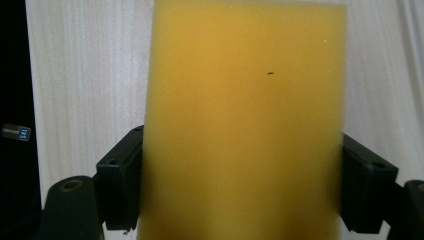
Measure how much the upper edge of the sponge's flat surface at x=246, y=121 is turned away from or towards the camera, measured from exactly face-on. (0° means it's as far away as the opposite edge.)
1 deg away from the camera
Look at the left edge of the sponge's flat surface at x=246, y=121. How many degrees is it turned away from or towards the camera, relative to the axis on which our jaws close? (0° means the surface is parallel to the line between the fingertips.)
0 deg
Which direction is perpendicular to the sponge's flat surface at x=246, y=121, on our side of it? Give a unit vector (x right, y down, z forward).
(0.00, -0.03, -1.00)
